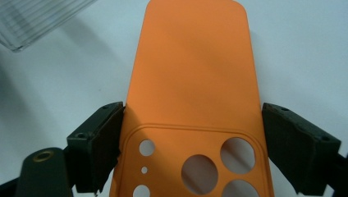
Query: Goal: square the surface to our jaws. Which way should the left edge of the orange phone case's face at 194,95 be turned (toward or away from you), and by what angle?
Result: turn it toward me by 1°
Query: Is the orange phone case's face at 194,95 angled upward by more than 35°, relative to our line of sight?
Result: no
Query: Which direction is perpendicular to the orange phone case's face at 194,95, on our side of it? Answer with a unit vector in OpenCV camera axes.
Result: (-0.01, -0.43, -0.90)
